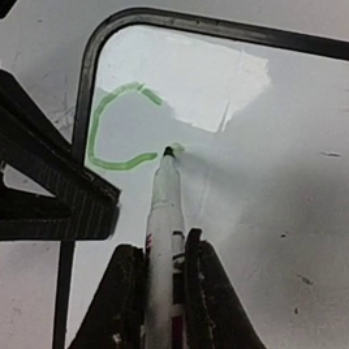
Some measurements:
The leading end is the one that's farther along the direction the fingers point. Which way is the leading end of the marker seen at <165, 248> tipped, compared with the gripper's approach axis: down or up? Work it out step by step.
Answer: Ends: upper <167, 147>; lower <164, 348>
Axis, lower to upper (right, down, forward): x=-0.01, y=-0.47, z=0.88
Fingers: x=-0.03, y=-0.69, z=0.72
Result: down
